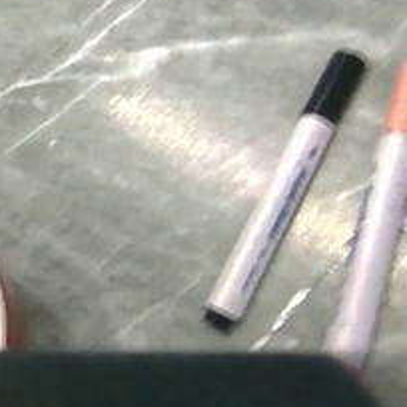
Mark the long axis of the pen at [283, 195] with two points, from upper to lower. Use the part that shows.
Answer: [353, 53] and [216, 329]
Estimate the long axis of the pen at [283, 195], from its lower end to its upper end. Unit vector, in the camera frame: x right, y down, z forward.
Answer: x=0.42, y=-0.90, z=0.13
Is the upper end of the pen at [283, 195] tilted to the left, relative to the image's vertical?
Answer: no
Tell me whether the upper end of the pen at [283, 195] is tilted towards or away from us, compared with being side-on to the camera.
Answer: away
